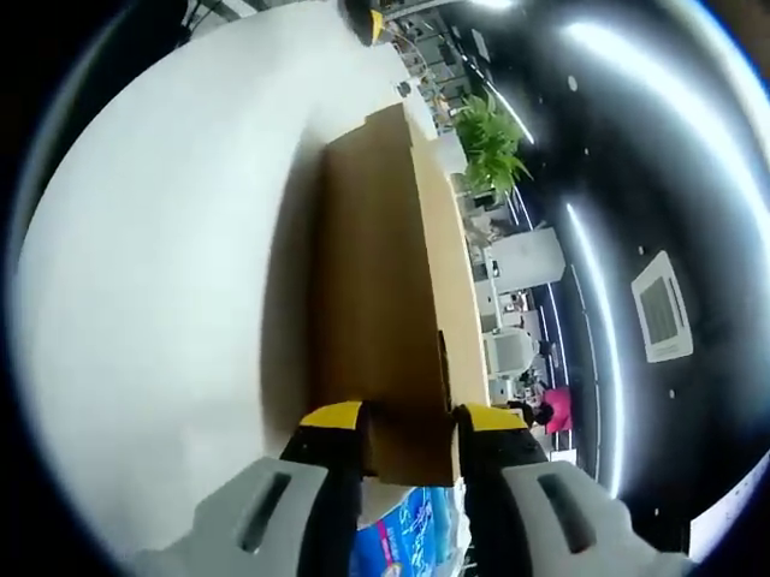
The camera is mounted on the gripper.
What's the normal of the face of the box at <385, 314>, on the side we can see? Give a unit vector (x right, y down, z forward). (-0.50, -0.30, -0.81)
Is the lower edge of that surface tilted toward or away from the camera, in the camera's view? toward the camera
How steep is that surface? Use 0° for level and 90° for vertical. 89 degrees
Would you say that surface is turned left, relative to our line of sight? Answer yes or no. yes
